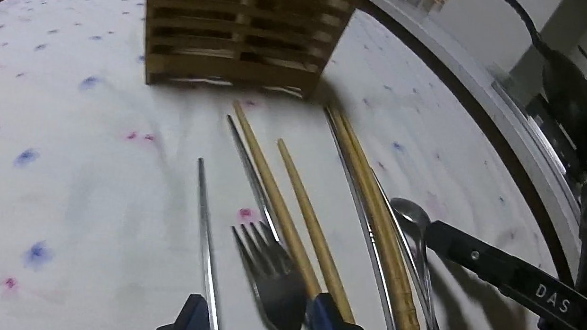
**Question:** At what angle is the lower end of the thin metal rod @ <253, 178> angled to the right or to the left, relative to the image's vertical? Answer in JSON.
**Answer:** {"direction": "right", "degrees": 22}

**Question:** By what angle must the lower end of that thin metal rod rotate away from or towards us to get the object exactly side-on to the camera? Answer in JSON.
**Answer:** {"turn": "away", "degrees": 33}

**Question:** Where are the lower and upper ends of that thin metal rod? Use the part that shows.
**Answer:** <278, 242> and <227, 115>

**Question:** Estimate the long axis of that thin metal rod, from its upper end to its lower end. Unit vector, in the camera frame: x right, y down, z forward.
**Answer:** [0.38, 0.77, -0.51]

